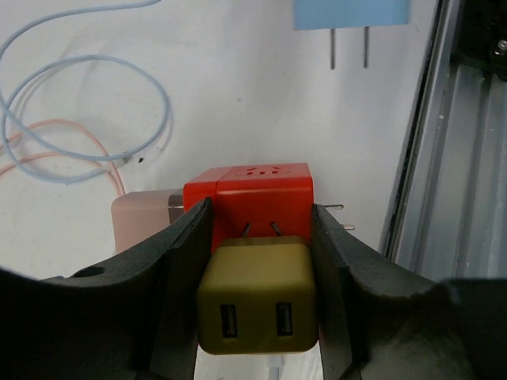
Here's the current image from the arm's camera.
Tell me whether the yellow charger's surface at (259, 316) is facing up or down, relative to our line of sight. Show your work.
Normal (right, down, forward): x=-0.08, y=0.21, z=-0.97
Result: down
